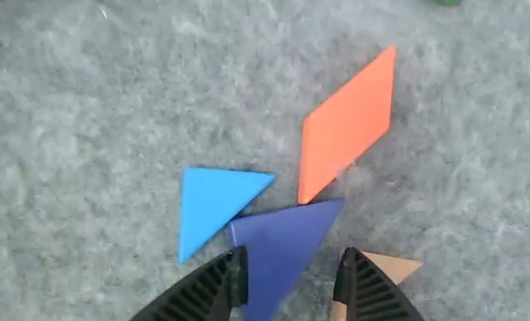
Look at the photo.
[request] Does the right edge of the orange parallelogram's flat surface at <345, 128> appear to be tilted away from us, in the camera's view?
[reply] yes
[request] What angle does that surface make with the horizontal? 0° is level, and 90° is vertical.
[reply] 1 degree
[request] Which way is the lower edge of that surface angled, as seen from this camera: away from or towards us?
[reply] towards
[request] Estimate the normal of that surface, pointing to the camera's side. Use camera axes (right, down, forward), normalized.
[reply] [0.20, -0.09, -0.98]
